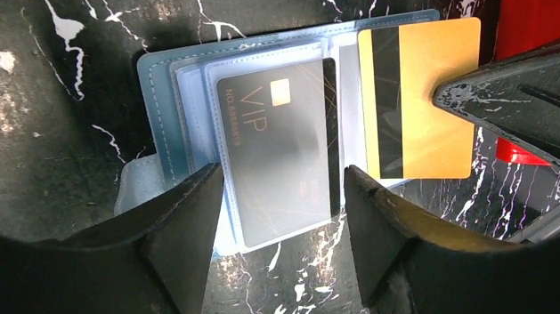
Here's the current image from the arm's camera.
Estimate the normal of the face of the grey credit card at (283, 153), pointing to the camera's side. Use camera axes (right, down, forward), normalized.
x=0.38, y=0.41, z=-0.83
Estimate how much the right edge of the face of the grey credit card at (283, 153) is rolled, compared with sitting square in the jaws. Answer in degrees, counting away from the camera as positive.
23
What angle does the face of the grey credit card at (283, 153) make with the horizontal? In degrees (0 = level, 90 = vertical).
5 degrees
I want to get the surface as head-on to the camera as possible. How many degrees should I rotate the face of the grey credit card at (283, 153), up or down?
turn it up by 26 degrees
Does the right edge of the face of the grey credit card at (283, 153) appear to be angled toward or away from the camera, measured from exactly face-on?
away
